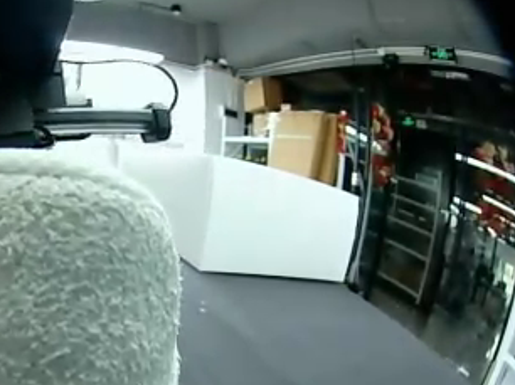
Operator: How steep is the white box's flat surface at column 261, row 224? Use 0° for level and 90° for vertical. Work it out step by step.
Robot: Normal (right, down, forward): x=0.60, y=0.15, z=-0.79
Up: x=0.18, y=-0.98, z=-0.02
Result: 89°.
